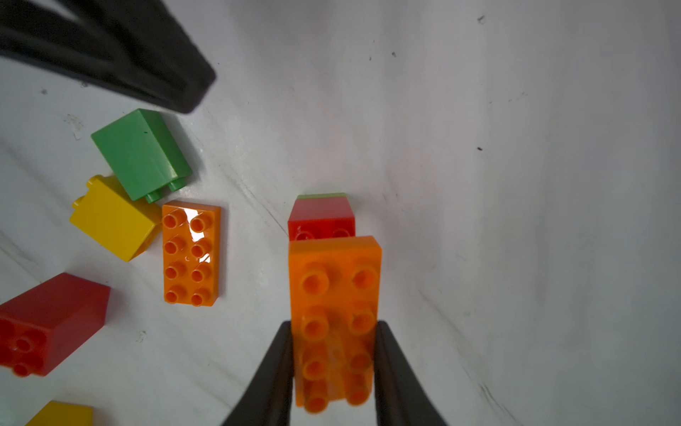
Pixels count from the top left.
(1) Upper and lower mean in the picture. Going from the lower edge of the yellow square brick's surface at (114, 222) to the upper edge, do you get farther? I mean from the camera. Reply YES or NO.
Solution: NO
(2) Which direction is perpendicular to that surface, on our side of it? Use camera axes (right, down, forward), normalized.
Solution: x=0.06, y=0.28, z=-0.96
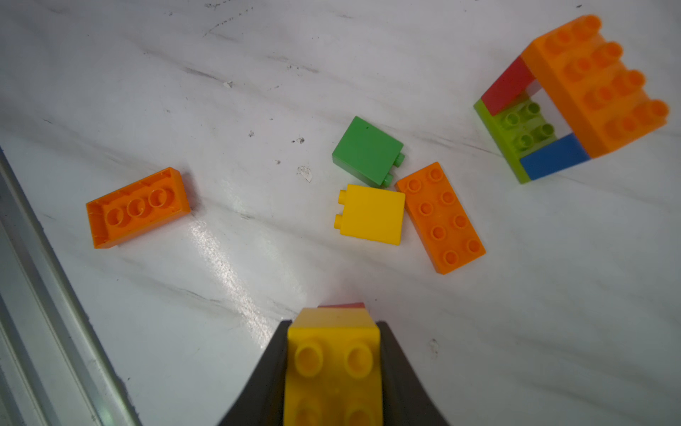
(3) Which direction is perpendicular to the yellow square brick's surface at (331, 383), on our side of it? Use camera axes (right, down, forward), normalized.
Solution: x=0.07, y=-0.16, z=-0.98
